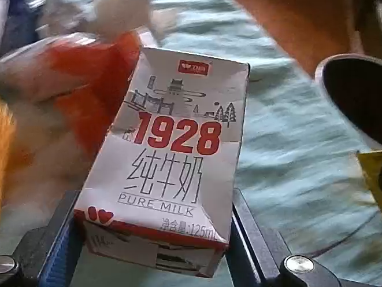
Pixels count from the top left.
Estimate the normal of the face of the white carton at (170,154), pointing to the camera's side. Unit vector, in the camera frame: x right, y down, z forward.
x=0.06, y=-0.61, z=-0.79
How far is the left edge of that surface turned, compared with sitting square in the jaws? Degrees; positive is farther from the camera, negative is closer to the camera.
3
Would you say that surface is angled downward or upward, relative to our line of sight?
up
